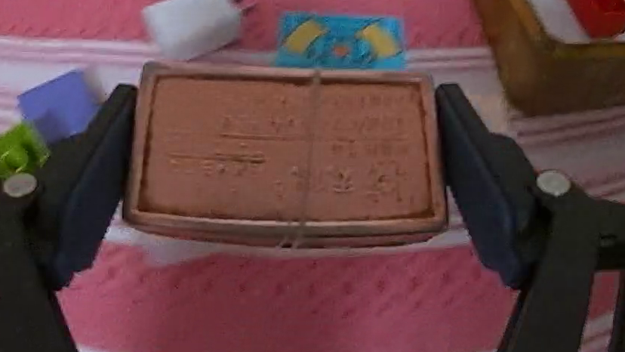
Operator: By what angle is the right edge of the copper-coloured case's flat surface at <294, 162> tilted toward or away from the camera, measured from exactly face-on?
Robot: away from the camera by 4 deg
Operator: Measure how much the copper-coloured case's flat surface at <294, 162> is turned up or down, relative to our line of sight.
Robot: up by 15 deg
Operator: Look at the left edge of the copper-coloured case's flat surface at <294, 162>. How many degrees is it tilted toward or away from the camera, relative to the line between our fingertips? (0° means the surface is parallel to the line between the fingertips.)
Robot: toward the camera by 2 deg
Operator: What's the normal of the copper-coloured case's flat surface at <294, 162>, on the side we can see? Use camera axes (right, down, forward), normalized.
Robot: x=0.10, y=-0.23, z=-0.97
